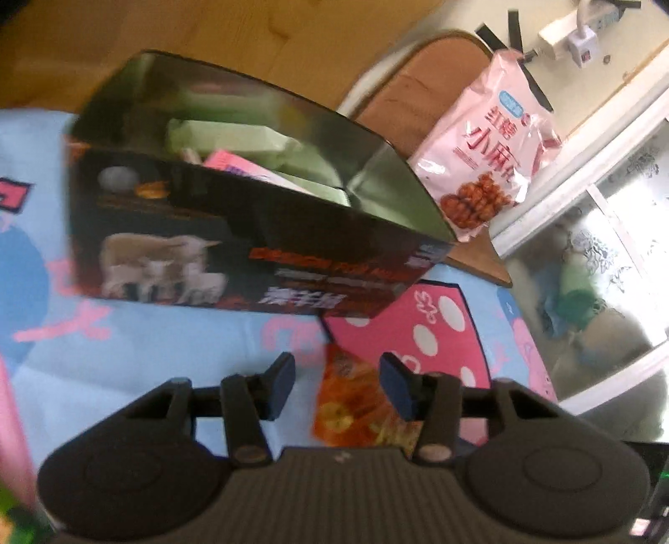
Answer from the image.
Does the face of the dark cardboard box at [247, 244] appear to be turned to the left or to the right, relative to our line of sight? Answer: To the right
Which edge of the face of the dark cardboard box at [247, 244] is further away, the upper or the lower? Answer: The lower edge
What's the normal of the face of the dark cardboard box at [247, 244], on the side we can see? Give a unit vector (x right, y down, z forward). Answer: x=0.28, y=0.78, z=-0.56
